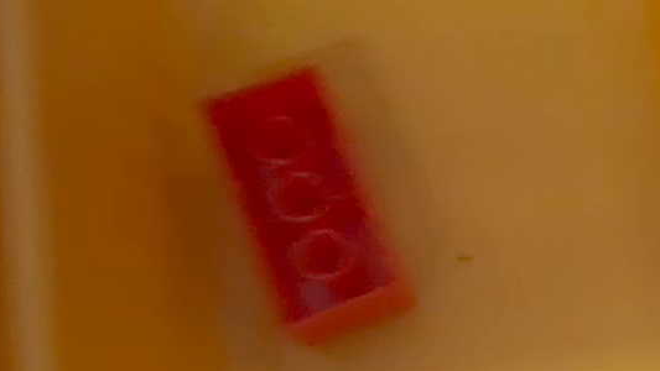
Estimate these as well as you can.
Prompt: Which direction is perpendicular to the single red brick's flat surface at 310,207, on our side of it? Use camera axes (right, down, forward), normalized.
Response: [-0.25, -0.35, -0.91]

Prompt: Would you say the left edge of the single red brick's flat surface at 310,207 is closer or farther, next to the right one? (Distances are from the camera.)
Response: Farther

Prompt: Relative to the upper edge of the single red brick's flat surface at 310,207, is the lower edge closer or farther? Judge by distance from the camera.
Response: Closer

